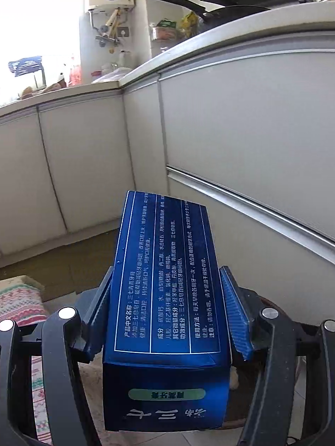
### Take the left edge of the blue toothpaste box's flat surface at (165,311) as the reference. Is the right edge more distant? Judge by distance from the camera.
Yes.

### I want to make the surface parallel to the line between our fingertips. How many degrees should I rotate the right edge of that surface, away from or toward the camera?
Turn it toward the camera by 9°.

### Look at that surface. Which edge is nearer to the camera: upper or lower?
Lower.

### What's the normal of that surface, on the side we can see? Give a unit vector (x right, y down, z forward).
[0.15, -0.73, -0.67]

